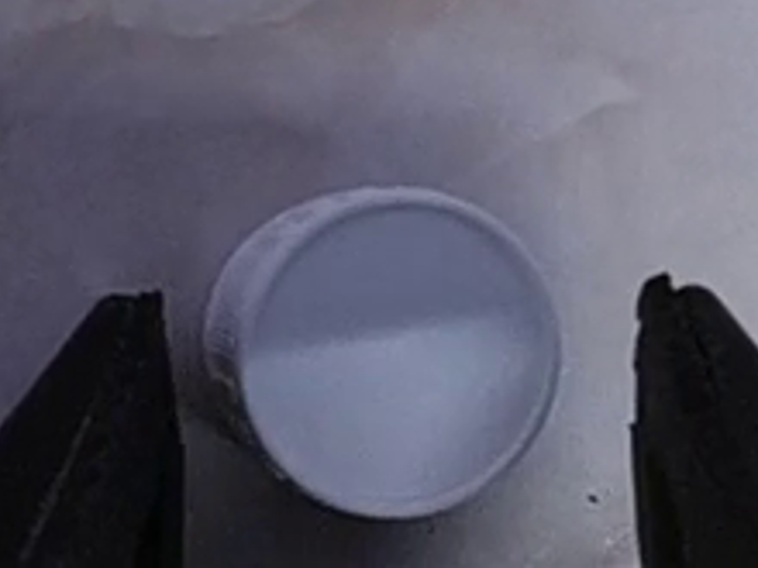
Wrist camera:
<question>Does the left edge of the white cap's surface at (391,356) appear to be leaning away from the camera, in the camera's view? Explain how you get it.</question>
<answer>Normal (right, down, forward): (0.18, 0.12, -0.98)
Result: No.</answer>
